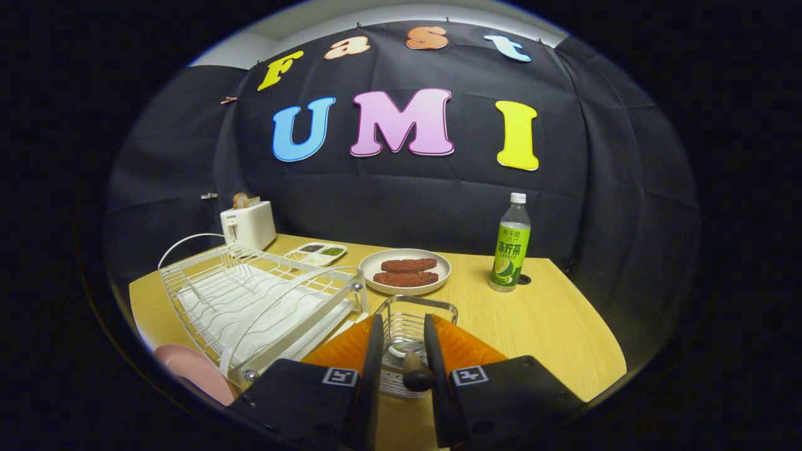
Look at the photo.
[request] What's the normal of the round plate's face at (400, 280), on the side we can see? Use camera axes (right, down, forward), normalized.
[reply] (-0.03, -0.97, -0.23)
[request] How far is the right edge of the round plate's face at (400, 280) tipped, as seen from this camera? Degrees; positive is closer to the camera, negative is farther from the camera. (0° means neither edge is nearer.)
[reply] 4
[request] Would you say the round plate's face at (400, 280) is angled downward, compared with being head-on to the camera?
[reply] no
